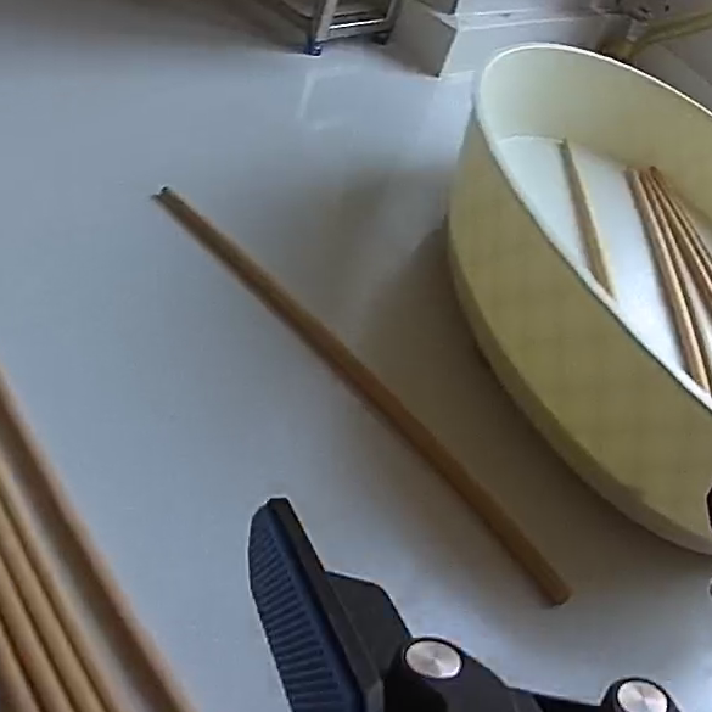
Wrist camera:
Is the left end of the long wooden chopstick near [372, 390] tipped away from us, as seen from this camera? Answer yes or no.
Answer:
Yes.
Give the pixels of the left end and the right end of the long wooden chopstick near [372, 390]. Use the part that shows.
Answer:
[160, 191] and [570, 598]
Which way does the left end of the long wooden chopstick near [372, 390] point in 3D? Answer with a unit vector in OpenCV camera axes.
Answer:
(-0.71, -0.66, 0.24)
